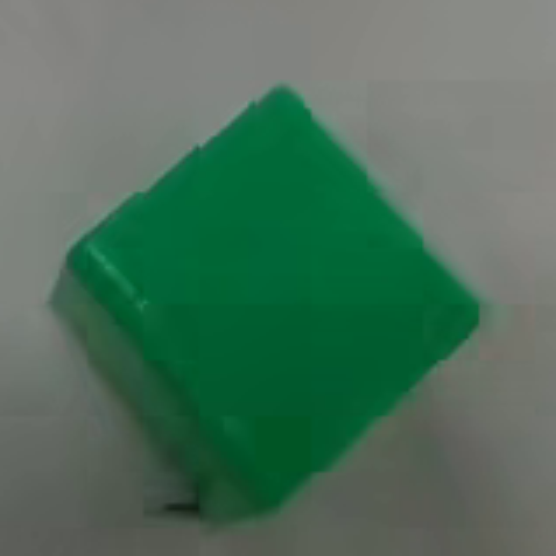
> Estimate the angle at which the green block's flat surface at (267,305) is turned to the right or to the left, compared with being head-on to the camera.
To the right by 7°.
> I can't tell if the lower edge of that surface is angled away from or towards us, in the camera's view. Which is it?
Towards us.
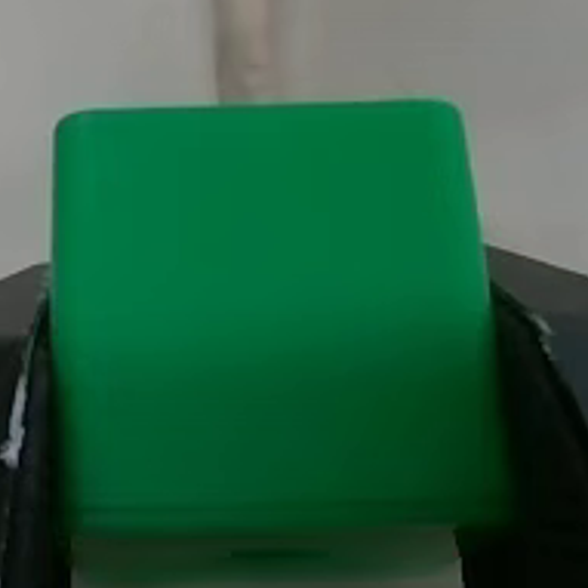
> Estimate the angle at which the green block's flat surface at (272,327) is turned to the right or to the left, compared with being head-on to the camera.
To the right by 3°.
